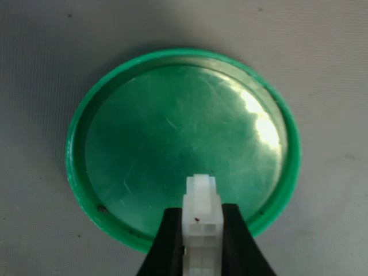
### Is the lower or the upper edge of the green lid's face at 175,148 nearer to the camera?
the upper edge

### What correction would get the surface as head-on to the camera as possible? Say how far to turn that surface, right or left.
turn it 4° left

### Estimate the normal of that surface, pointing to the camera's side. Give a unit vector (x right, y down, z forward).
(0.09, 0.36, -0.93)

